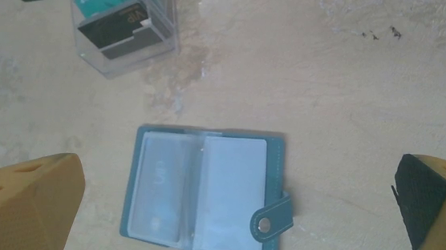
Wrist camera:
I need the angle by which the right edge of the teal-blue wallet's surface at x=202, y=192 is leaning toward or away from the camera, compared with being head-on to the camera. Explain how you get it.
Normal (right, down, forward): (-0.43, -0.09, -0.90)
Result: Toward the camera by 29°
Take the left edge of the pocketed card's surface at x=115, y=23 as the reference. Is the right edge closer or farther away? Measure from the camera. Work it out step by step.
Normal (right, down, forward): (-0.07, 0.80, -0.60)
Result: Closer
